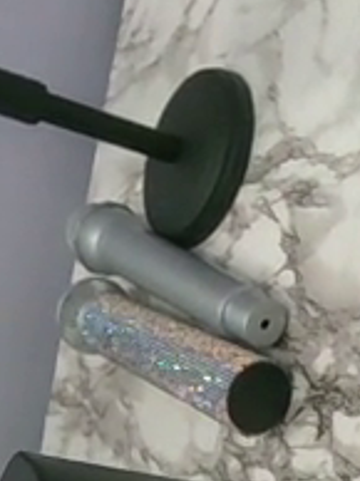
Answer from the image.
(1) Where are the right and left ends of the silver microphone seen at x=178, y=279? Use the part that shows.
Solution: x=281, y=340 and x=72, y=217
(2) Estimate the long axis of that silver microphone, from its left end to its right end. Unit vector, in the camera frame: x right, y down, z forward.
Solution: (0.46, 0.24, -0.85)
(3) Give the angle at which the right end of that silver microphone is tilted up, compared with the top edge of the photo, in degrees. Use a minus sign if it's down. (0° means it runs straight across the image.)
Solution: -31
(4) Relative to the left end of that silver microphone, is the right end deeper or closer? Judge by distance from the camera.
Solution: Closer.
